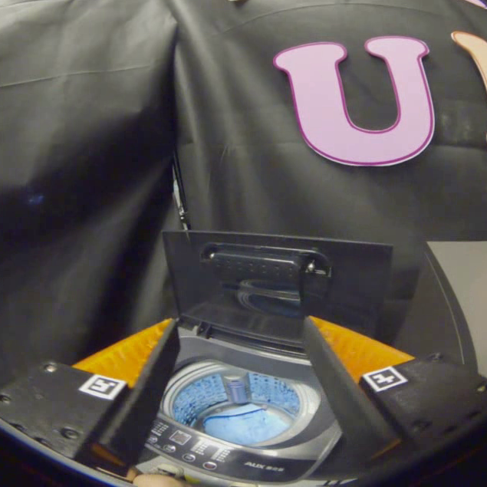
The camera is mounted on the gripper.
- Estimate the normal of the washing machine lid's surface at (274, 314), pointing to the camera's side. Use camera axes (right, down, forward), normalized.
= (-0.41, 0.33, -0.85)
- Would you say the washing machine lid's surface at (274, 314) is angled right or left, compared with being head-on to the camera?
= Left.
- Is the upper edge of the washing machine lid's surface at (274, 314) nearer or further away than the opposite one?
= Nearer.
